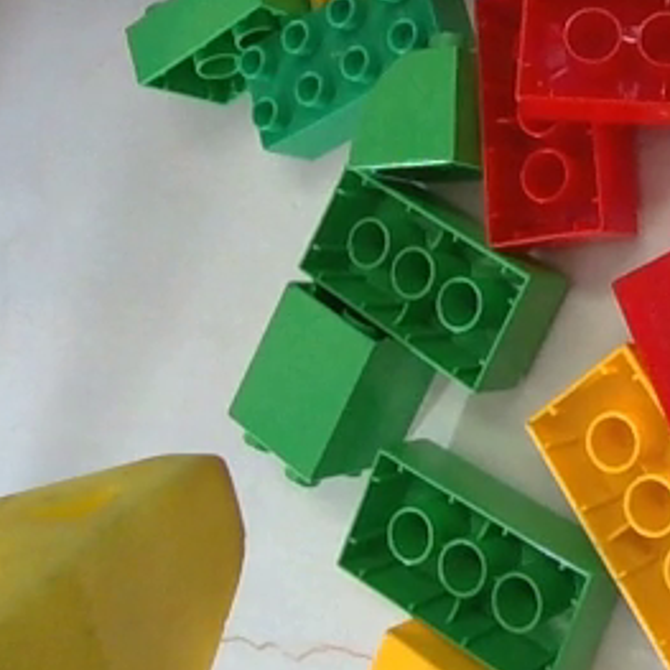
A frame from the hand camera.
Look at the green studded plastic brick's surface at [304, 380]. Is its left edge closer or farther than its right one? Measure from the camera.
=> farther
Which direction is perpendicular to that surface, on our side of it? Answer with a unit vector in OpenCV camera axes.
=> x=-0.65, y=0.00, z=-0.76
